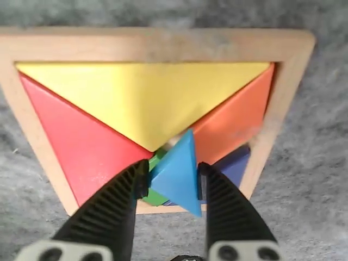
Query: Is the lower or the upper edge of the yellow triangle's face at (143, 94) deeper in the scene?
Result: the lower edge
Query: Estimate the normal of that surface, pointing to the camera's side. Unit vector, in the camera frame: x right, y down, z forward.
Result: x=0.05, y=0.65, z=-0.76
